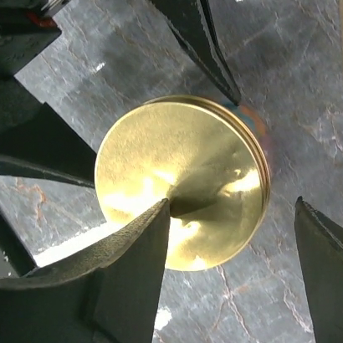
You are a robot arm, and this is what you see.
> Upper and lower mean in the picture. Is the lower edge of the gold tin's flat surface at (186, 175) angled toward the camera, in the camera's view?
no
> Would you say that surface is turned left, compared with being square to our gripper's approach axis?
yes
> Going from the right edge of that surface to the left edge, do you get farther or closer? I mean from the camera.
farther
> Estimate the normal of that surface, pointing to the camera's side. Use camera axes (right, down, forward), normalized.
x=-0.38, y=0.24, z=-0.89
